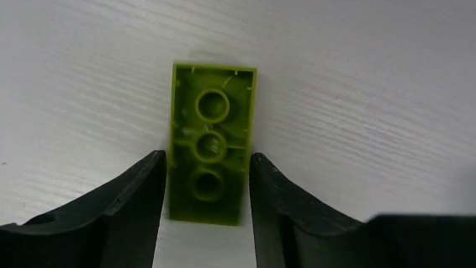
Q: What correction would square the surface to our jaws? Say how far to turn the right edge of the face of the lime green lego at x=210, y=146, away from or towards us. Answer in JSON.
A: {"turn": "away", "degrees": 1}
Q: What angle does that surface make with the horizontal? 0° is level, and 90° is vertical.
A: 0°.
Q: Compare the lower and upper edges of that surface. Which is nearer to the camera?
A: The upper edge.
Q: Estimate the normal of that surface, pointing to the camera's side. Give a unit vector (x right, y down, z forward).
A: x=0.04, y=0.21, z=-0.98
